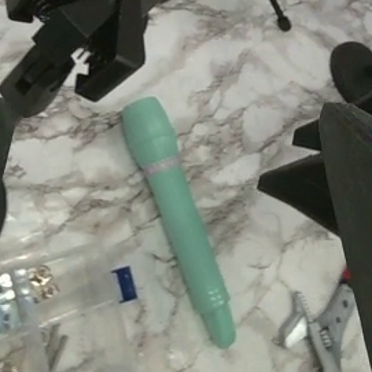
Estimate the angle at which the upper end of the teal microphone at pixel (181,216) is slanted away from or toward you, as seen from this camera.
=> 6° toward.
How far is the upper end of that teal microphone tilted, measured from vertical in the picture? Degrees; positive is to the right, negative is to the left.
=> -20
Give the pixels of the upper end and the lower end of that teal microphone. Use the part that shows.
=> (138,100) and (229,346)
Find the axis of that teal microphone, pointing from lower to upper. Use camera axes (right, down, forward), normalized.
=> [-0.36, -0.93, -0.06]
